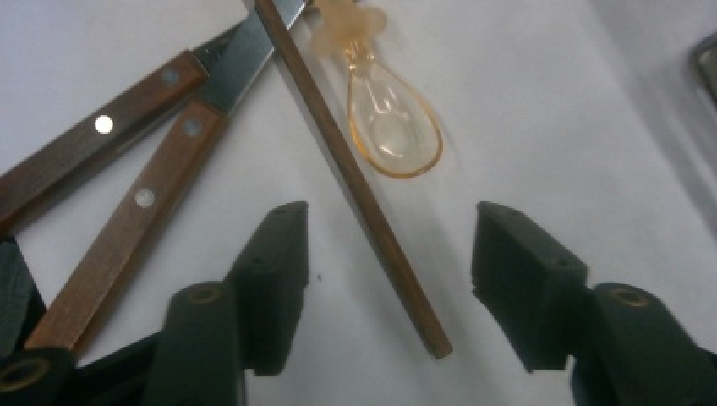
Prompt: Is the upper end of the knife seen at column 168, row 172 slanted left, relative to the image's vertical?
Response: nope

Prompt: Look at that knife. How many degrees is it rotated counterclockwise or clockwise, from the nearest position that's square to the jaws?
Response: 33 deg clockwise

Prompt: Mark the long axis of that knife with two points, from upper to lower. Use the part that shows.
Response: column 268, row 22 and column 49, row 353

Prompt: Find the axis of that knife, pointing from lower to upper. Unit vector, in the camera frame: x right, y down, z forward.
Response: (0.51, -0.85, 0.09)

